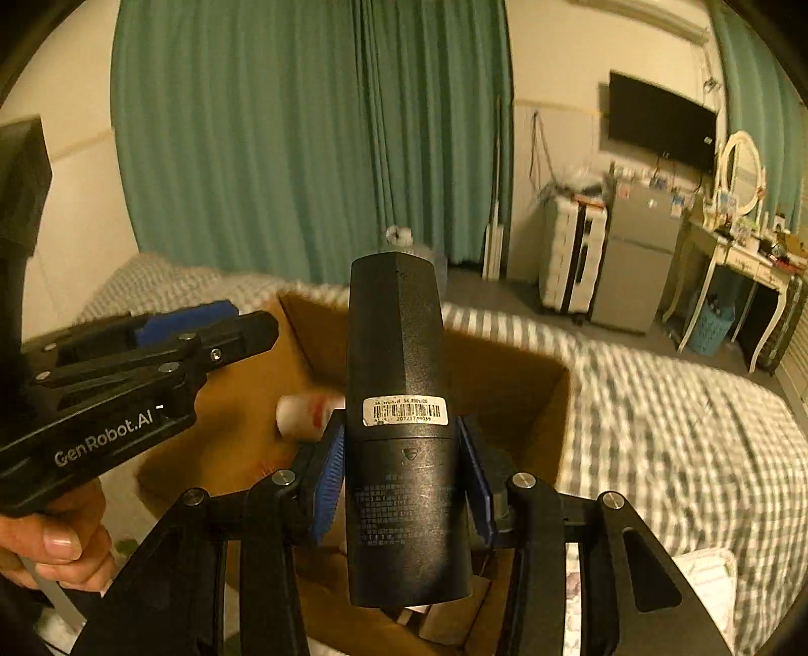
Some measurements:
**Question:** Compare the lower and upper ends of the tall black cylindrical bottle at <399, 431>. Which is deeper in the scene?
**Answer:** the upper end

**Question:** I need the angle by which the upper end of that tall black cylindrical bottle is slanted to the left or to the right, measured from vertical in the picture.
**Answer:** 4 deg to the left

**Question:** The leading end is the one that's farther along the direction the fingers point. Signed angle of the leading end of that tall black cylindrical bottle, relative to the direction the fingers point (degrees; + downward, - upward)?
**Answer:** -43

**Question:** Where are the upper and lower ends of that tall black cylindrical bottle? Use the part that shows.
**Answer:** <387, 252> and <414, 605>

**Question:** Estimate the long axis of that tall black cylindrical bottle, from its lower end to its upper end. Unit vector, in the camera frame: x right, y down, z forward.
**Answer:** [-0.08, -0.82, 0.56]

